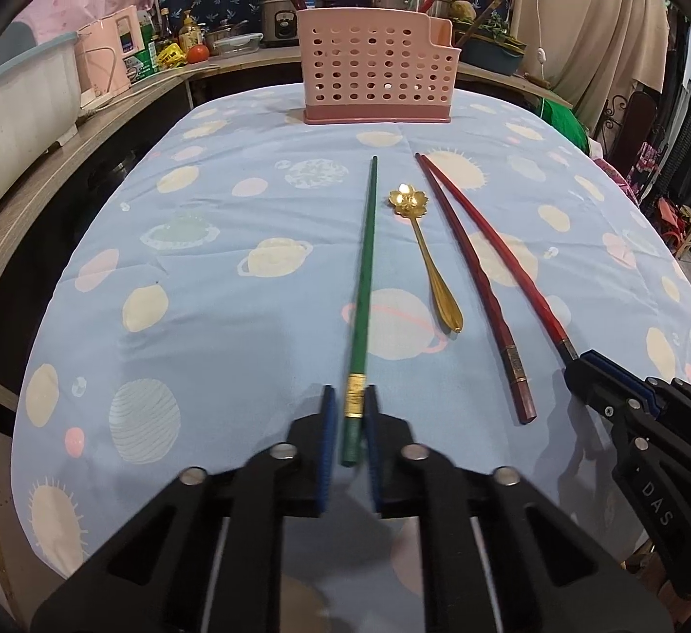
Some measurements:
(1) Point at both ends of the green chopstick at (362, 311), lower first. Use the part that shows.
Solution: (348, 466) and (374, 156)
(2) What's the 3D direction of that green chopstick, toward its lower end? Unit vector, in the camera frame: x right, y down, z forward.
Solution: [-0.10, 0.84, -0.54]
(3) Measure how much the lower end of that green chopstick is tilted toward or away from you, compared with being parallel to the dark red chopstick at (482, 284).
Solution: 1 deg toward me
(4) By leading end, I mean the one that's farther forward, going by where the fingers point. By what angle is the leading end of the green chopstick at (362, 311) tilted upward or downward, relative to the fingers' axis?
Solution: 42 deg upward
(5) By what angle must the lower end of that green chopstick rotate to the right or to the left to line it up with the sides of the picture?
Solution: Turn it 5 deg to the right
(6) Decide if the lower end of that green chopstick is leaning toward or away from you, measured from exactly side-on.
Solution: Toward me
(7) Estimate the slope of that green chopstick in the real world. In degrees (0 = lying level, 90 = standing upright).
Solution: 1 deg
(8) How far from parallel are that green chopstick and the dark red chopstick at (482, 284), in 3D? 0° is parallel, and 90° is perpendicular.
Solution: 11 deg
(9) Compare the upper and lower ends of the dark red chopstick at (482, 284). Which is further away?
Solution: The upper end
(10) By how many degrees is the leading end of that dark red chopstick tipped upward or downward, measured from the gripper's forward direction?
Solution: 42 deg upward
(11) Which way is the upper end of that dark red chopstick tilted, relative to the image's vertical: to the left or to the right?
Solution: To the left
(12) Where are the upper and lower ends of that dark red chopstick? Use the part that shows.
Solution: (415, 153) and (529, 422)
